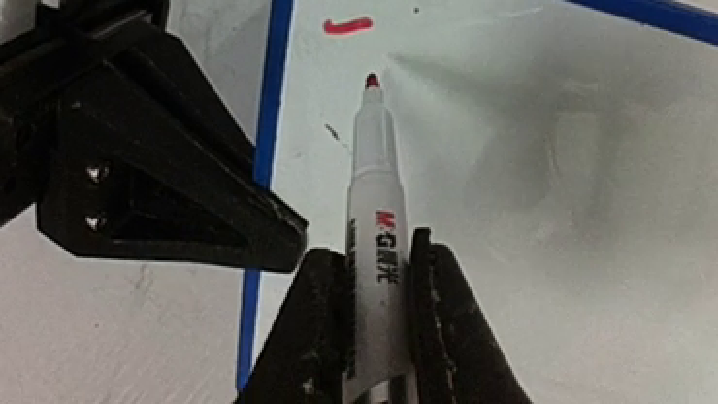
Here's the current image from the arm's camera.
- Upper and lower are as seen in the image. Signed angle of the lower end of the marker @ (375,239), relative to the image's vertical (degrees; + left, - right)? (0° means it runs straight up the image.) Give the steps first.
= Ends: lower (381,403); upper (369,74)
Result: -2
